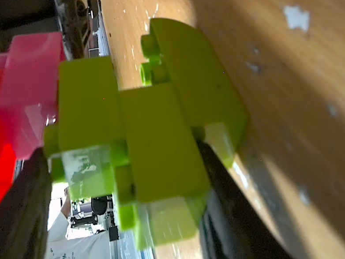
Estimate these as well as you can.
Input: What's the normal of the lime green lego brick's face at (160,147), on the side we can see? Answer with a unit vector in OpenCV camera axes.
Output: x=0.08, y=-0.47, z=-0.88
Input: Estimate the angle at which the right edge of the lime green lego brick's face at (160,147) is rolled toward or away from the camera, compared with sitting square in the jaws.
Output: Toward by 4°
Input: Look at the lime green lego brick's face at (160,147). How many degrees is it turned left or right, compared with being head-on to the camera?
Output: Right by 4°
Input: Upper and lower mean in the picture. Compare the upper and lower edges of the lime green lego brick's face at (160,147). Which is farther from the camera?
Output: Upper
